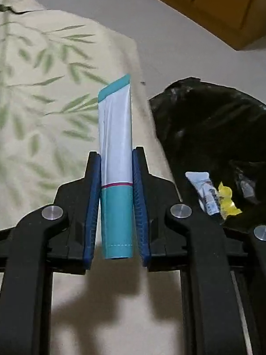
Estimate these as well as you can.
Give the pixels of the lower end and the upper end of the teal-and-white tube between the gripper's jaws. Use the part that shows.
(120, 258) and (111, 75)
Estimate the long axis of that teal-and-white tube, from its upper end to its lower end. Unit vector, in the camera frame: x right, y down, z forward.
x=0.07, y=0.92, z=-0.39
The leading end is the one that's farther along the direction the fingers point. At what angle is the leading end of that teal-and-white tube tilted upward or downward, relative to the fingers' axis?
up by 34°
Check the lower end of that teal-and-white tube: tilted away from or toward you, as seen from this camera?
toward
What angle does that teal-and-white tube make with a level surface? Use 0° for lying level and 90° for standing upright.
3°
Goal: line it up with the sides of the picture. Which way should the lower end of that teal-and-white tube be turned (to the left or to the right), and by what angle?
turn it left by 3°
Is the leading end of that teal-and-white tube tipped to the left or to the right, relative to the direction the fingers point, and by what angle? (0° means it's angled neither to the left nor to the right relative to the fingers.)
left by 3°
